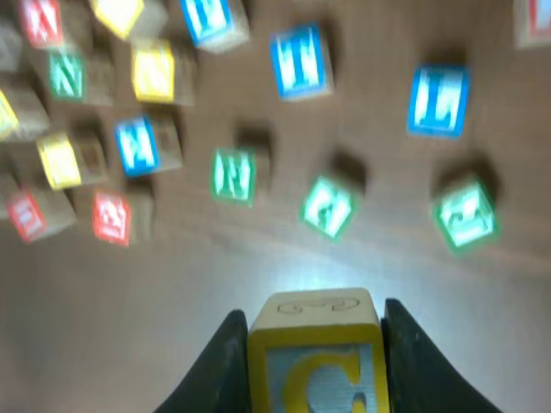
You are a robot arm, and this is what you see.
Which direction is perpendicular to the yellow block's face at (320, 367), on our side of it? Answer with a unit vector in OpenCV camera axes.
(-0.13, 0.05, -0.99)
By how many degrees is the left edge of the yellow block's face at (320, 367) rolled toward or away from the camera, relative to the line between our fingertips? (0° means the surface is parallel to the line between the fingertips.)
3 degrees away
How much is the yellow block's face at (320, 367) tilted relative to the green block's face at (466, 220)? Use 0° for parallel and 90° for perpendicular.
15 degrees
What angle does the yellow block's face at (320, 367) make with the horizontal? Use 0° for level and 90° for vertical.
14 degrees
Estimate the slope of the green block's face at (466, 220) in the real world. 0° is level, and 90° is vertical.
1 degree
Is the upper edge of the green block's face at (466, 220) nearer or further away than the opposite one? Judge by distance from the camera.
Nearer
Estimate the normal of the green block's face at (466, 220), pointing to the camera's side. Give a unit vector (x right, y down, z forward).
(-0.33, 0.21, -0.92)
